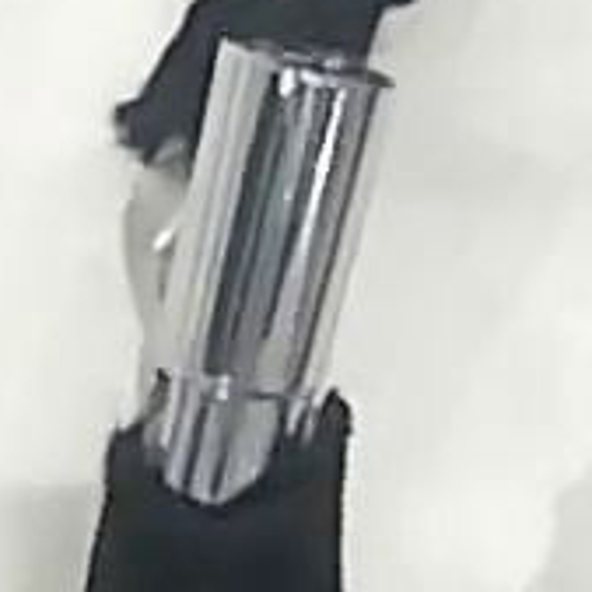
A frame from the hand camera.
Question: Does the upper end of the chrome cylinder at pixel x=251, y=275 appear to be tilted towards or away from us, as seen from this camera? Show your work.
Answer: Ends: upper x=303, y=50; lower x=199, y=503
Axis, lower to upper (right, down, forward): x=0.23, y=-0.96, z=-0.18
Result: Towards us.

